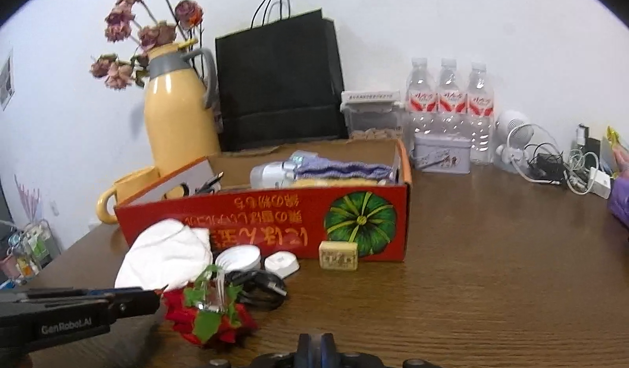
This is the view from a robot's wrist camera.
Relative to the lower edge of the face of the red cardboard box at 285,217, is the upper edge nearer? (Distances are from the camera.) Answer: Yes
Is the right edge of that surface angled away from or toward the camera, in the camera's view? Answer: Toward the camera
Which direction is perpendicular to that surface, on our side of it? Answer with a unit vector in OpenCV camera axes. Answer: (-0.22, 0.35, -0.91)
